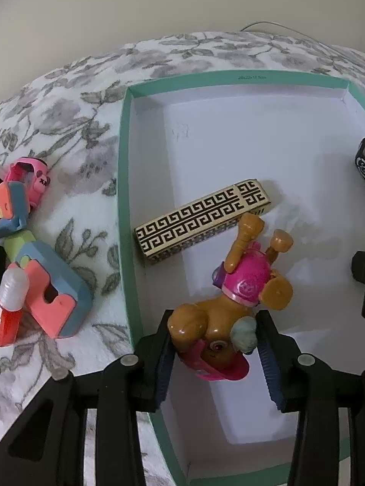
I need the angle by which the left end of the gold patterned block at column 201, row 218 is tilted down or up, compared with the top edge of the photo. 26° down
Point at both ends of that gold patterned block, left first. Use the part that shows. column 139, row 250 and column 264, row 188
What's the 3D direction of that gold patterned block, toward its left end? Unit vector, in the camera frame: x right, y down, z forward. [-0.89, 0.46, -0.01]
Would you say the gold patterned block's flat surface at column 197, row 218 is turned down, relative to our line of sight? No
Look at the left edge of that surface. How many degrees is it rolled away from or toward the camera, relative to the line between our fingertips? 1° away from the camera
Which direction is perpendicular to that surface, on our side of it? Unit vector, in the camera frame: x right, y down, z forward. [-0.14, -0.32, -0.94]
